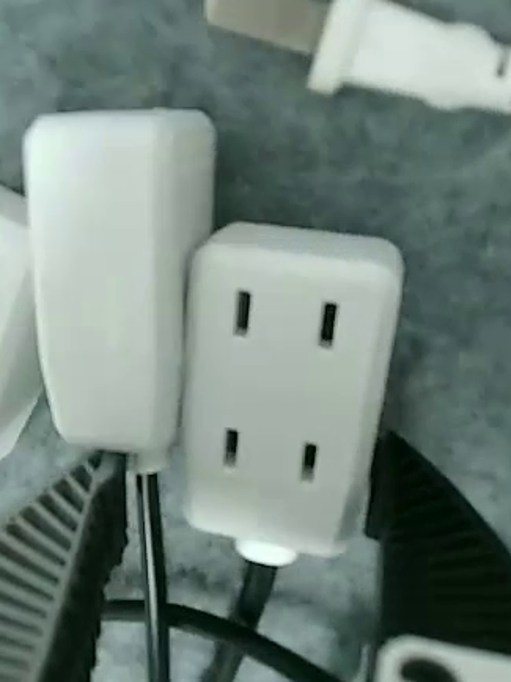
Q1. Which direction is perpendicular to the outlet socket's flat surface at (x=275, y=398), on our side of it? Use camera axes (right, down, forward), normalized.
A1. x=-0.19, y=0.24, z=-0.95

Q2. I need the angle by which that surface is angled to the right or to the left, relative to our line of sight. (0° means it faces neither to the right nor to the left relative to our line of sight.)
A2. 10° to the left

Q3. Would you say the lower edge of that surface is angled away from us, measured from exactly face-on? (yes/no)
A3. Yes

